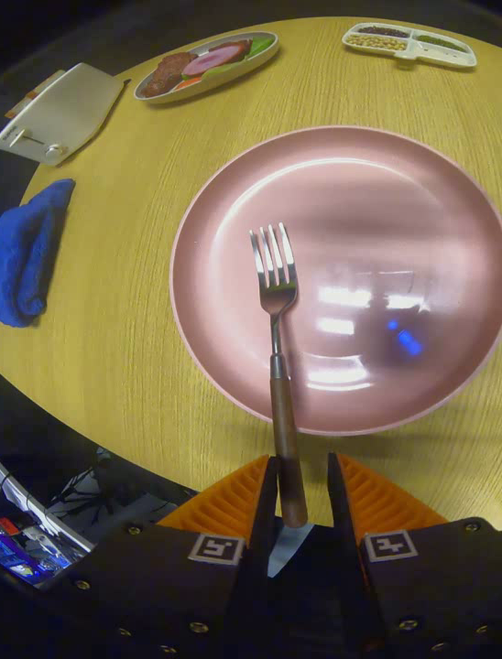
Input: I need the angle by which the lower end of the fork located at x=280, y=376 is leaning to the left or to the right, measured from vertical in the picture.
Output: Right by 4°
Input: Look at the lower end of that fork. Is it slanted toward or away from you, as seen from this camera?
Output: Toward
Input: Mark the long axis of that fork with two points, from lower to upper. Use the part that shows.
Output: x=294, y=527 and x=273, y=223
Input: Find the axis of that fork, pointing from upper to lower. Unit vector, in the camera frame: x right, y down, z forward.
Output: x=0.02, y=0.93, z=-0.36
